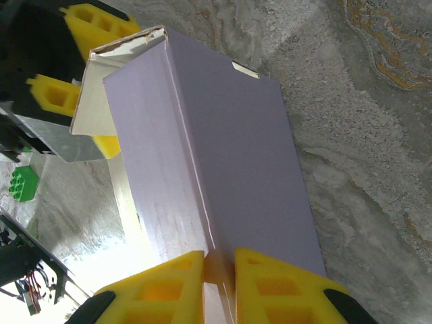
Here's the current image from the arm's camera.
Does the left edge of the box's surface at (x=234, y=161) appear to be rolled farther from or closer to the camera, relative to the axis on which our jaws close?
closer
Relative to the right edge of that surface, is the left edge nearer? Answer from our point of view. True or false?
true
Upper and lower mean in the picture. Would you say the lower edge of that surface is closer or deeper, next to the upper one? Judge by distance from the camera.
closer
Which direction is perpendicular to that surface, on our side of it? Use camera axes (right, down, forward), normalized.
(0.83, -0.21, -0.52)
